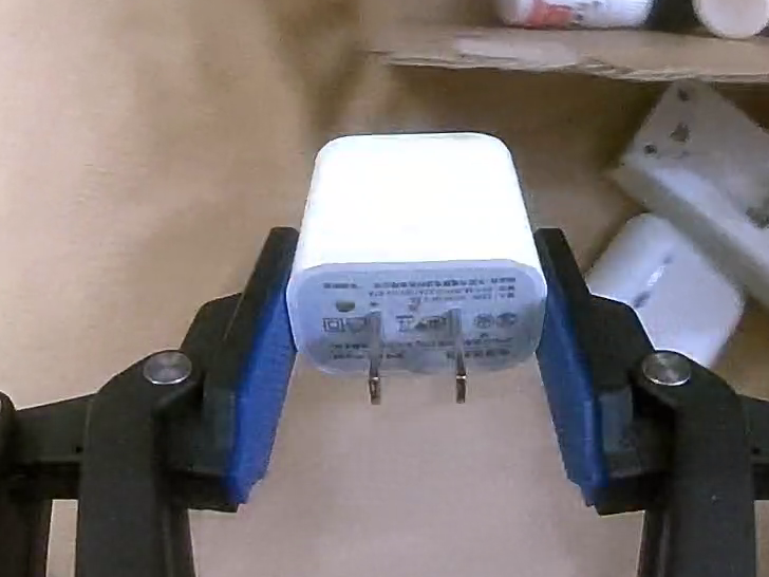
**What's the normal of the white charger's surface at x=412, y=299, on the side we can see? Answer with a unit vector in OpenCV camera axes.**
[-0.04, 0.51, -0.86]

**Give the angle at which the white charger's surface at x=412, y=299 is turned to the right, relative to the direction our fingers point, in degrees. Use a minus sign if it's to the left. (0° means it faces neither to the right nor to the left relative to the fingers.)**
-1

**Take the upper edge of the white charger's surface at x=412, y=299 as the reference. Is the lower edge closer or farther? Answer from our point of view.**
farther

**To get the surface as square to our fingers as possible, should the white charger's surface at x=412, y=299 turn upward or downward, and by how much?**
turn it 3° down

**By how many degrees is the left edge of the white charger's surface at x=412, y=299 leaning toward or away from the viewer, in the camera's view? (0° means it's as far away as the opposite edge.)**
0°

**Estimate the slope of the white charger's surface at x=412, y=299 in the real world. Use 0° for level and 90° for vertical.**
26°

